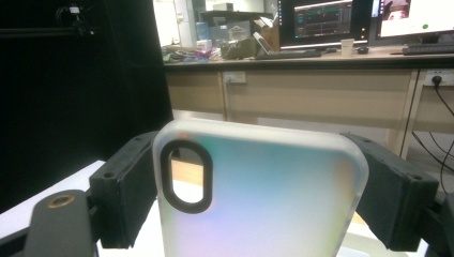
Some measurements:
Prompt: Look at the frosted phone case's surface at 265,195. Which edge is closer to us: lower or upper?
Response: upper

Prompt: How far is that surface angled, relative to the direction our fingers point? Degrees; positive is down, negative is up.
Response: 3

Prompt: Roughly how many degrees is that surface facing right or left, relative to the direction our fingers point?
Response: 7 deg left

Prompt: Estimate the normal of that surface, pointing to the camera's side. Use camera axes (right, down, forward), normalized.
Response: [-0.11, 0.36, -0.93]

